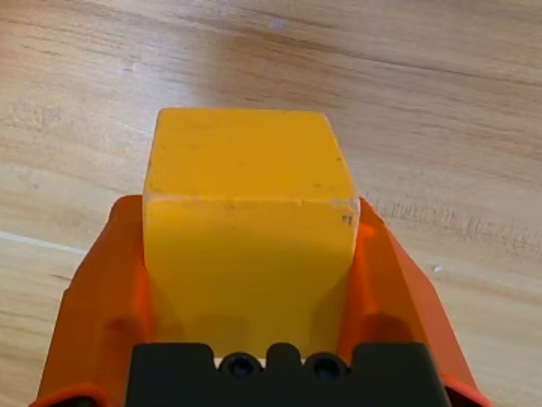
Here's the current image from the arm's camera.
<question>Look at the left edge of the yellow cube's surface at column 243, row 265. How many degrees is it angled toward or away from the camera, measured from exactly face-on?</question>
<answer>toward by 4 degrees</answer>
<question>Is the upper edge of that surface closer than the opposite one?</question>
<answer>yes</answer>
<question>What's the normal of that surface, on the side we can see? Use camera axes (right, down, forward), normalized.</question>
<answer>x=0.10, y=0.47, z=-0.88</answer>
